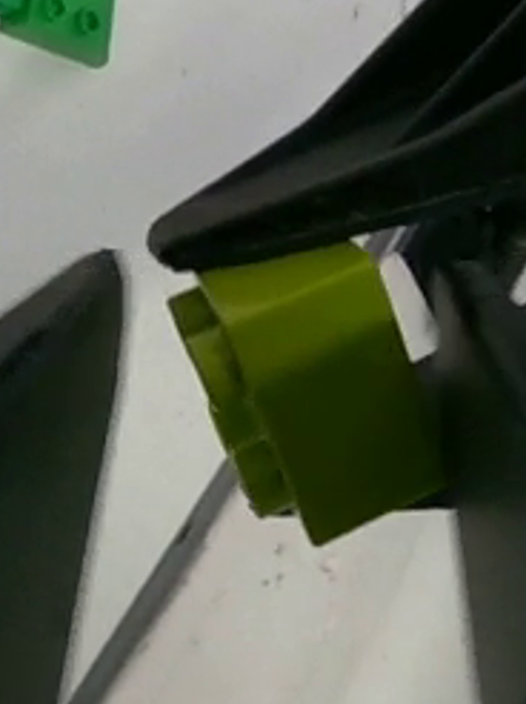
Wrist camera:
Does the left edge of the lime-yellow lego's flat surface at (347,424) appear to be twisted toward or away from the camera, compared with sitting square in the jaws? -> toward the camera
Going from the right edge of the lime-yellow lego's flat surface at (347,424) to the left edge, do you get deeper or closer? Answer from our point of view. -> closer
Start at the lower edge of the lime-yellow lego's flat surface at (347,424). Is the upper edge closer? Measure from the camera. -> yes
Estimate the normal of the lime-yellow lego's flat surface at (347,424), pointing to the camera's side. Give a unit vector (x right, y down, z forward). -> [0.29, 0.39, -0.88]
